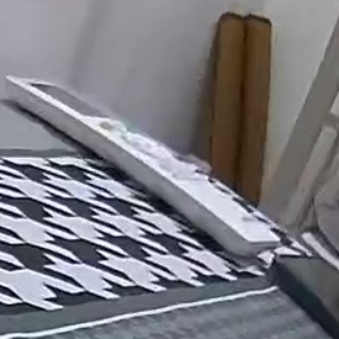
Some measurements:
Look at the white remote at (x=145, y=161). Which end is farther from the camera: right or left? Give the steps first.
Ends: right (x=275, y=259); left (x=7, y=76)
Axis, left to right (right, down, forward): (0.77, 0.49, -0.40)
Result: the left end
